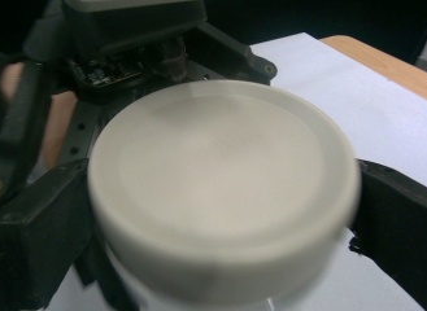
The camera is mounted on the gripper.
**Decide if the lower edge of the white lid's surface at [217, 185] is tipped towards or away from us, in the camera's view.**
Towards

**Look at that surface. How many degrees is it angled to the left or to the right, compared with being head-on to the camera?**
2 degrees right

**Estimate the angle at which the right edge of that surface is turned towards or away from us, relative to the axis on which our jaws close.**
3 degrees towards

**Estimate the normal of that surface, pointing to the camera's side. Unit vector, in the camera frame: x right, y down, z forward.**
(0.01, -0.69, -0.73)

